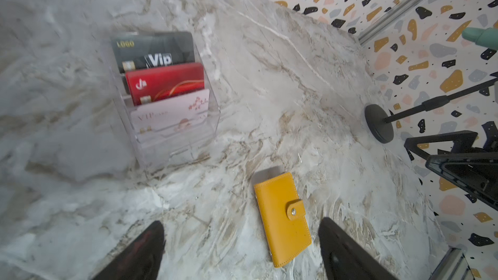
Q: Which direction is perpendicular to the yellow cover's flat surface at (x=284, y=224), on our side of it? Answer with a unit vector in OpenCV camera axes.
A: [0.52, -0.26, -0.81]
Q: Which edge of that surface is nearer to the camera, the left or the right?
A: the left edge
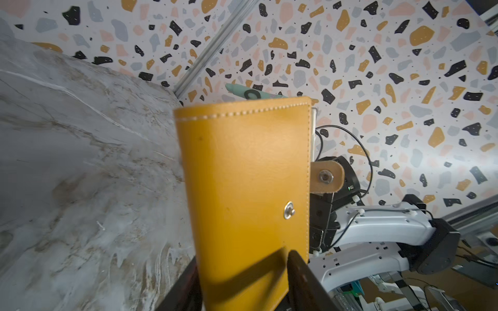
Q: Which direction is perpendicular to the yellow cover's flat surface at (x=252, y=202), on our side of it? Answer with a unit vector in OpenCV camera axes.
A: [0.64, 0.13, -0.76]
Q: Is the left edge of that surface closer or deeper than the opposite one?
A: closer
